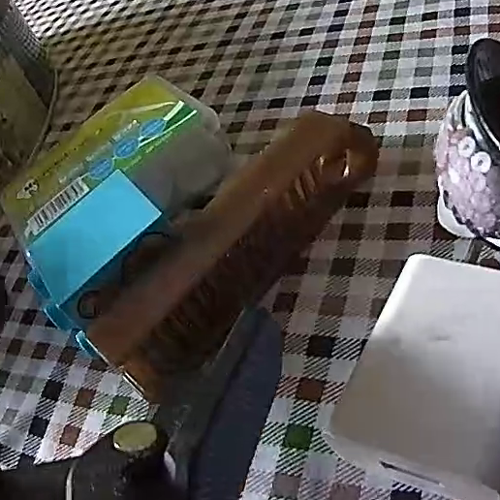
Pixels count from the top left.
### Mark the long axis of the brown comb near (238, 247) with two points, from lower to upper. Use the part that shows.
(123, 376) and (357, 119)

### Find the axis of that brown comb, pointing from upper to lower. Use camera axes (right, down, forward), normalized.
x=-0.65, y=0.71, z=-0.25

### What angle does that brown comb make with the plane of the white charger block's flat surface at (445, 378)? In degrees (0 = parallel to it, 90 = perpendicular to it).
0°.

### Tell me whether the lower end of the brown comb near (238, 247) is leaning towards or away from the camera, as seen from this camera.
Towards.

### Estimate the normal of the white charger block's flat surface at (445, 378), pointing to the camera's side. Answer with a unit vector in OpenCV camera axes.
x=-0.37, y=-0.60, z=-0.71

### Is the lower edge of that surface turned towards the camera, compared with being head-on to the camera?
Yes.

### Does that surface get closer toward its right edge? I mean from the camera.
Yes.

